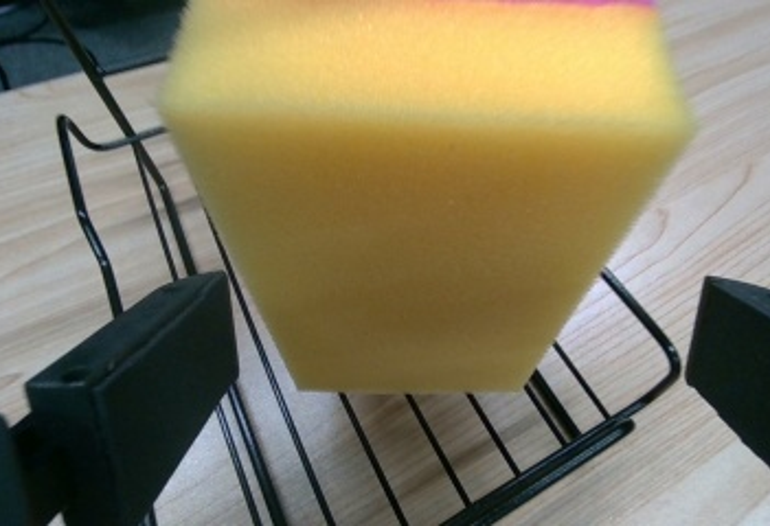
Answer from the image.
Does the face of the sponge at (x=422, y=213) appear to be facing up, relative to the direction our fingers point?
Nope
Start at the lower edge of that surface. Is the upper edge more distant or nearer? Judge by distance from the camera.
Nearer
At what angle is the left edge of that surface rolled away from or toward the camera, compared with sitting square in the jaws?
0 degrees
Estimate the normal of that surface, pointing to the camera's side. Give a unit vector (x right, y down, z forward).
[-0.04, 0.84, -0.54]
